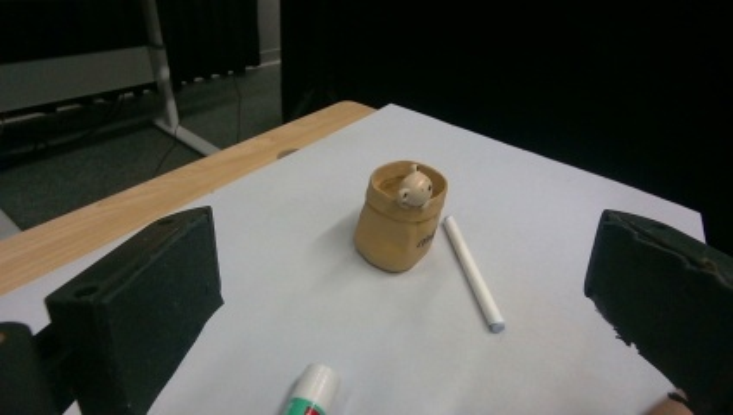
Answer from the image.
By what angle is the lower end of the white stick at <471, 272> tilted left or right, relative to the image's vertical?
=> Right by 25°
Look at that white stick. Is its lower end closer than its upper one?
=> Yes
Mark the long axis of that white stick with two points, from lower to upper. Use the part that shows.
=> <499, 332> and <445, 217>
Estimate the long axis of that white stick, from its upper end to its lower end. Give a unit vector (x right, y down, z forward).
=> (0.13, 0.60, -0.79)
